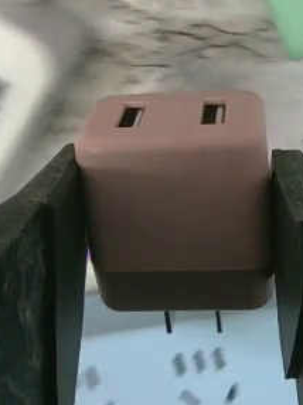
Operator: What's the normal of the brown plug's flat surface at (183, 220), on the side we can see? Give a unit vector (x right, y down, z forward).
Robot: [-0.14, 0.53, -0.84]
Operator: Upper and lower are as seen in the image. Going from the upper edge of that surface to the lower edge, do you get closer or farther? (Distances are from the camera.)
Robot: farther
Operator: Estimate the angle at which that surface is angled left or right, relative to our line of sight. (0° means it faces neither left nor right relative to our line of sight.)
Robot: 7° left
